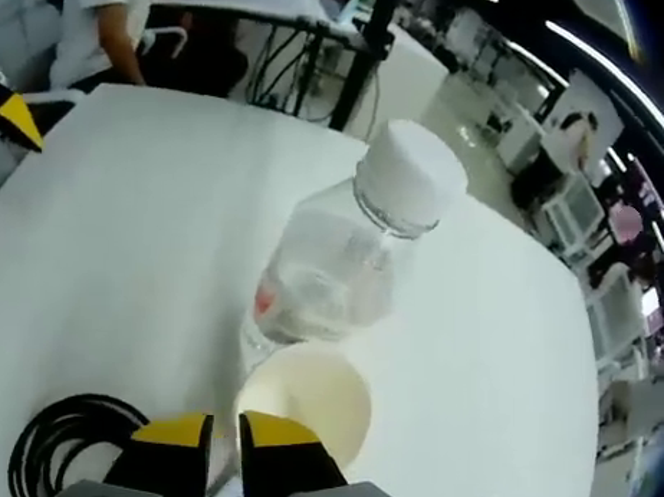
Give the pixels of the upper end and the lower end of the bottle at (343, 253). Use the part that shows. (436, 136) and (238, 362)
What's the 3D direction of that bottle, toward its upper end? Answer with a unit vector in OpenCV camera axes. [0.54, -0.63, -0.56]
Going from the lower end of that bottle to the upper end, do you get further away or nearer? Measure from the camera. Nearer.
